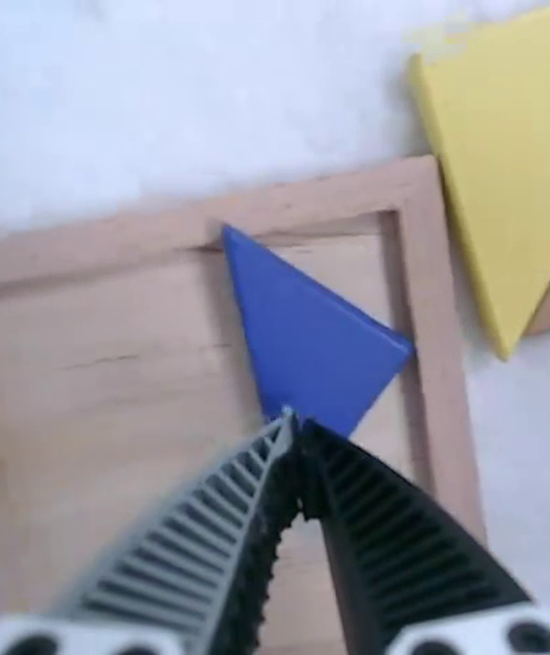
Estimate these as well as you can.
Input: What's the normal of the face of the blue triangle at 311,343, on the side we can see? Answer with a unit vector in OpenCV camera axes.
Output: [-0.05, 0.26, -0.96]
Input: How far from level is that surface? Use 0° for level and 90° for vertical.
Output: 3 deg
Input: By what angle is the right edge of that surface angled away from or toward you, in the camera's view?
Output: 0 deg
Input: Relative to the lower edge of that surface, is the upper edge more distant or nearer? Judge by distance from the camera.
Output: nearer
